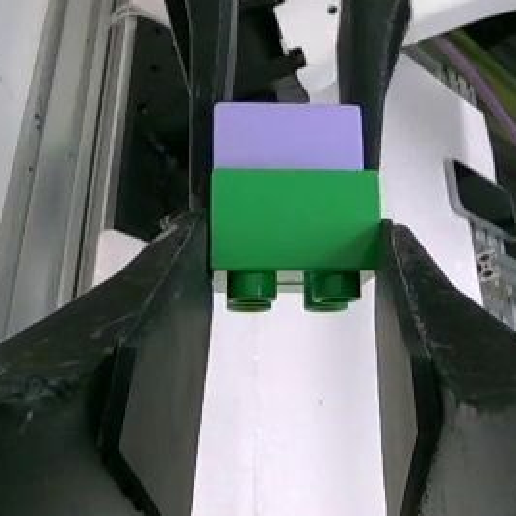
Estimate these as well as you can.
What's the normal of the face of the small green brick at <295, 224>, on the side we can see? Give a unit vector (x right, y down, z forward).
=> [0.08, -0.20, -0.98]
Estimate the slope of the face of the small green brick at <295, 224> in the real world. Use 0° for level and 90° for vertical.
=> 40°.
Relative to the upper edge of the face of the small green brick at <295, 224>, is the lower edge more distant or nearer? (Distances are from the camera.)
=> Nearer.
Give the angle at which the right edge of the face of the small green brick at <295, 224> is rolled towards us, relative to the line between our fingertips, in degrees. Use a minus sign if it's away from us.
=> -10
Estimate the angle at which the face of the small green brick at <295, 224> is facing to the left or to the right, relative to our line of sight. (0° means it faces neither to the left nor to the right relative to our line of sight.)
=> 8° right.
